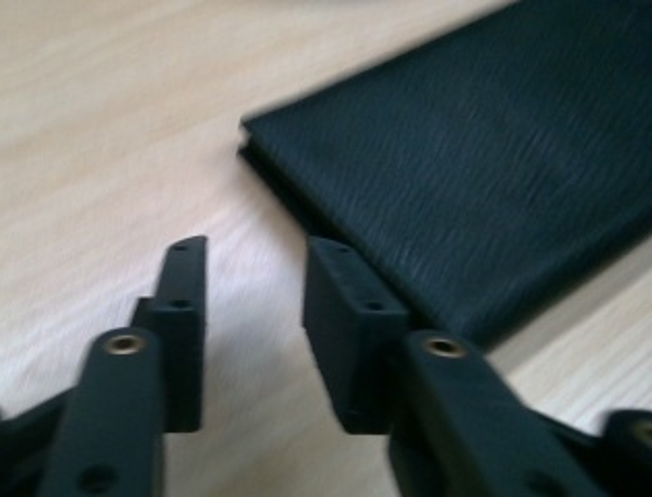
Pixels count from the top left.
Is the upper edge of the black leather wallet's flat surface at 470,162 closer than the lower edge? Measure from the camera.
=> Nope.
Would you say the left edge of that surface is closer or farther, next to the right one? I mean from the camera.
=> Closer.
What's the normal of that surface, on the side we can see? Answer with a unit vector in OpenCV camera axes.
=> [0.20, -0.51, -0.84]
